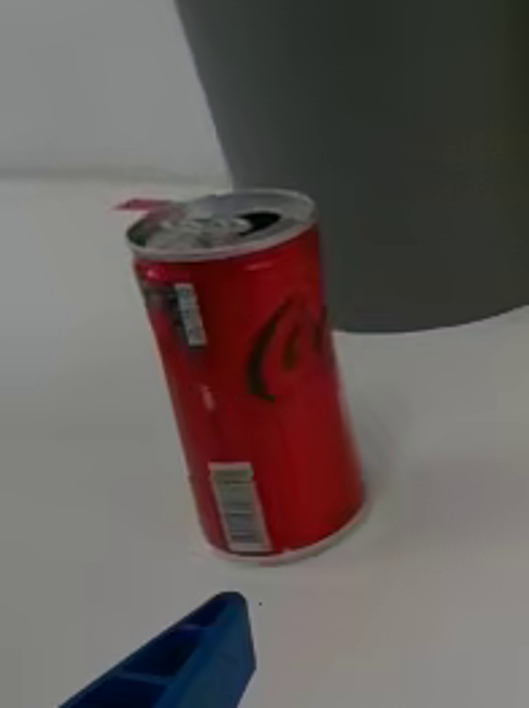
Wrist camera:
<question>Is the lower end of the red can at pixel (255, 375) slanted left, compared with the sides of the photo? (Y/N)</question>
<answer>N</answer>
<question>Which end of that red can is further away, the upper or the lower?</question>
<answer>The lower end</answer>
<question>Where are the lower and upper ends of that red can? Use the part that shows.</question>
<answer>(290, 555) and (221, 194)</answer>
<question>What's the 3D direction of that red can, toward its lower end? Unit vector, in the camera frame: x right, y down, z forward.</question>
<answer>(0.16, 0.89, 0.42)</answer>
